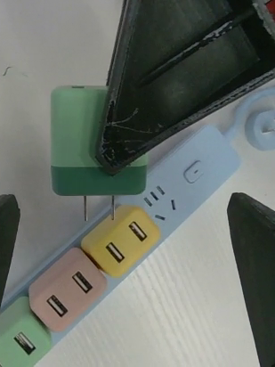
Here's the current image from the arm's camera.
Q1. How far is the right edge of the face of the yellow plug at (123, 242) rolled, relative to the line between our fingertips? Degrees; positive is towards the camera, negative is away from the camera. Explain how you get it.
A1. Normal (right, down, forward): [0.27, -0.08, -0.96]
Line between the fingertips: [1.00, -0.01, 0.03]
Result: -14

